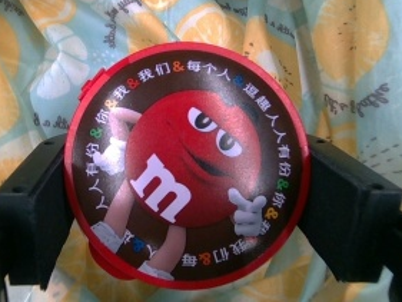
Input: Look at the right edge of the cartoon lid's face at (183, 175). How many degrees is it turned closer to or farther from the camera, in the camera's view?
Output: 6° farther from the camera.
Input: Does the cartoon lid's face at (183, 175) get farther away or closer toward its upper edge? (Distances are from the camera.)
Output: Closer.
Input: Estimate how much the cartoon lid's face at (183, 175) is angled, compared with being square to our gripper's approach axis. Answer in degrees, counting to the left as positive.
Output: 0
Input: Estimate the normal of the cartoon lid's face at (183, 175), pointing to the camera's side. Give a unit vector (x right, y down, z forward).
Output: [0.16, 0.08, -0.98]
